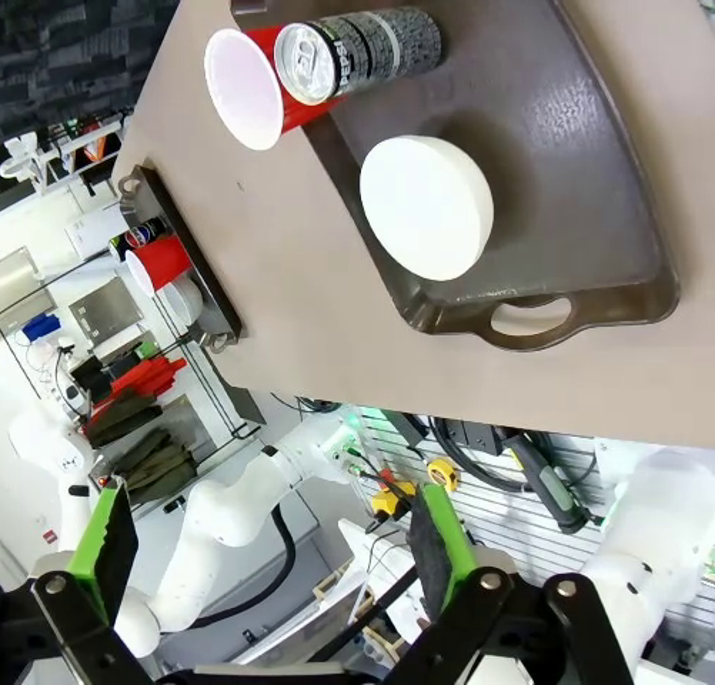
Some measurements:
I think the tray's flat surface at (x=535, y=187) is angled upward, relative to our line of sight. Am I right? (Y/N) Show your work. Normal (right, down, forward): (-0.70, 0.53, -0.48)
Result: N
